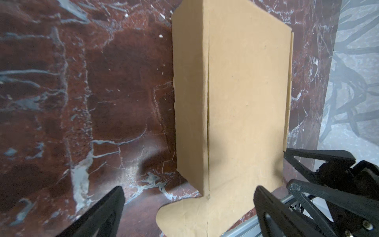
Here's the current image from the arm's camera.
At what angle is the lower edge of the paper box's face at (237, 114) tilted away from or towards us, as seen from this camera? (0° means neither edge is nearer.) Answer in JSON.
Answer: {"direction": "away", "degrees": 8}
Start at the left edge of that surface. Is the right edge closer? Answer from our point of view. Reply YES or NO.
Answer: NO
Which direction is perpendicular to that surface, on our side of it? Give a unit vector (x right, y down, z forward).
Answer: x=0.57, y=0.10, z=-0.82
